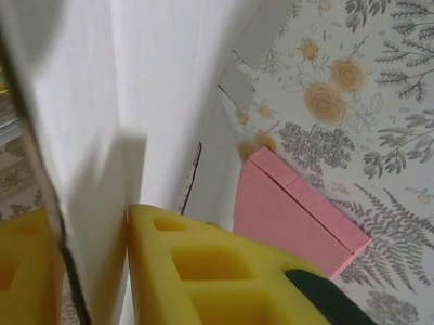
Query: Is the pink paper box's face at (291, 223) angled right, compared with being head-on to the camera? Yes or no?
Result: No
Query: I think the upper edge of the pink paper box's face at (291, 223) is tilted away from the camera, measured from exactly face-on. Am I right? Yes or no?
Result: No
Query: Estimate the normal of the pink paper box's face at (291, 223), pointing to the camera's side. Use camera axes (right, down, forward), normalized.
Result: (-0.71, 0.46, -0.53)
